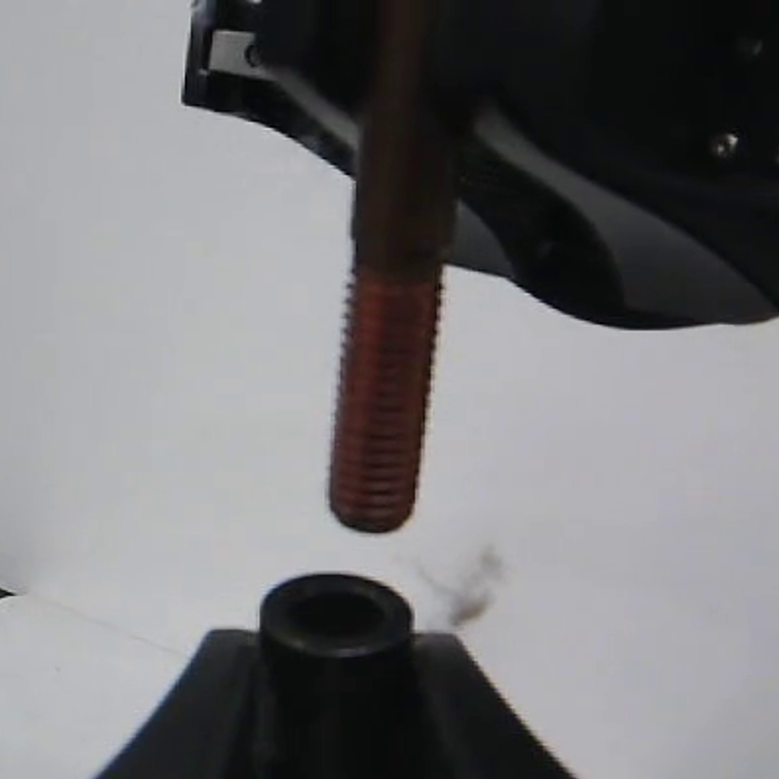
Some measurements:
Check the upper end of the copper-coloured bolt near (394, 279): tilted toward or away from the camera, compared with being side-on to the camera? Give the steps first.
Ends: upper (412, 0); lower (379, 533)
Axis, lower to upper (right, down, forward): (0.06, -0.93, -0.35)
Result: toward
